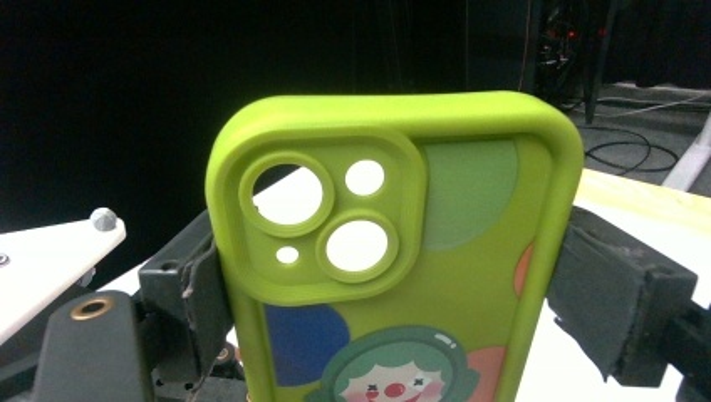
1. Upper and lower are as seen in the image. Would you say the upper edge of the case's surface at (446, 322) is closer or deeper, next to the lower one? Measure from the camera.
closer
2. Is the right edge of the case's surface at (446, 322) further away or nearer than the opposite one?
further away
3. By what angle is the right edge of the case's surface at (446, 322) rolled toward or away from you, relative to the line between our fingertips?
5 degrees away from me
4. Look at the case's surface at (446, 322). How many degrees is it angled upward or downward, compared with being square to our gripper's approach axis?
5 degrees downward
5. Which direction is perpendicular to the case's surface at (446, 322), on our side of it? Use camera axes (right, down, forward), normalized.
[0.10, 0.40, -0.91]
